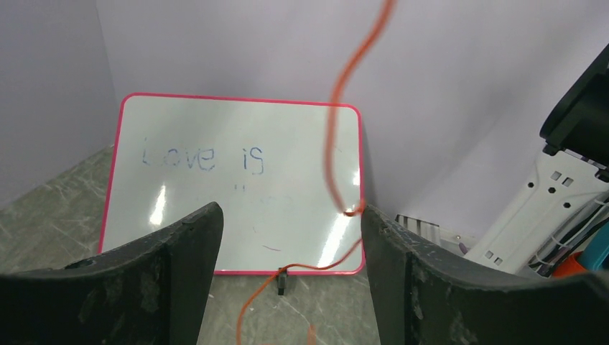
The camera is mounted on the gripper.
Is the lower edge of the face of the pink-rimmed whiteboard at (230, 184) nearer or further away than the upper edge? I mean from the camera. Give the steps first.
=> Normal (right, down, forward): x=0.11, y=-0.22, z=-0.97
Result: Nearer.
